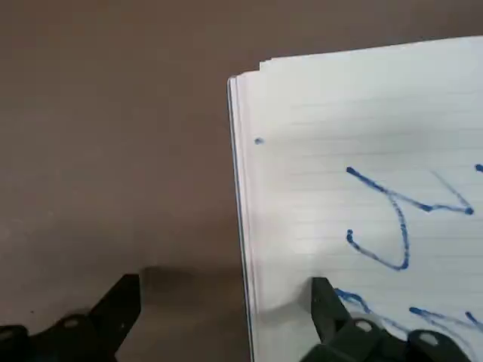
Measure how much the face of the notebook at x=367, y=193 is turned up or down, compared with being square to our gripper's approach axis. 4° up
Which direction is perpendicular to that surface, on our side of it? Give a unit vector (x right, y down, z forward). (-0.11, 0.04, -0.99)
